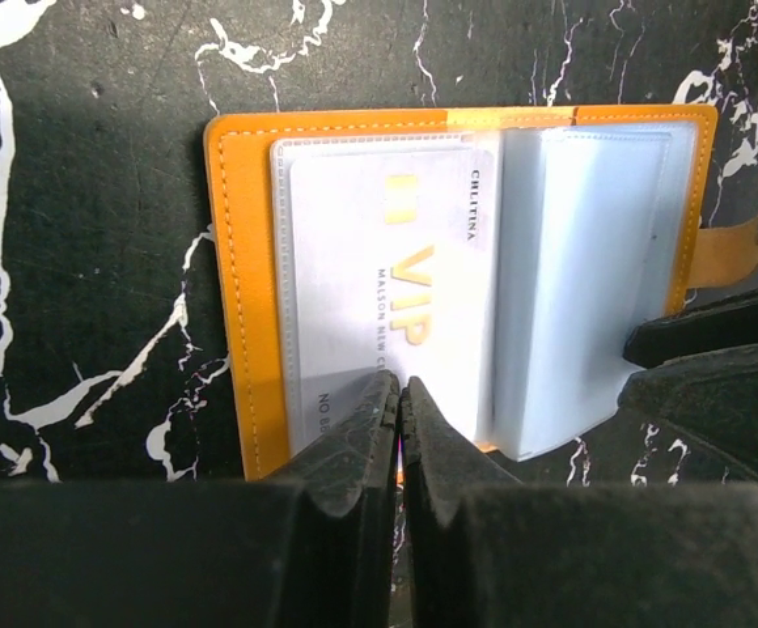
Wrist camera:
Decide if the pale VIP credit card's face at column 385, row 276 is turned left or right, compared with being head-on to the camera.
Right.
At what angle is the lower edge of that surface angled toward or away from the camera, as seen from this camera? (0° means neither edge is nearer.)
16 degrees away from the camera.
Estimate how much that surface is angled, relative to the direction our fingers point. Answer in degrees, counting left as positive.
-34
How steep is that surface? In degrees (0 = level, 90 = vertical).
3 degrees.
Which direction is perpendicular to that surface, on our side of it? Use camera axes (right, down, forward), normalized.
[0.46, 0.30, -0.84]
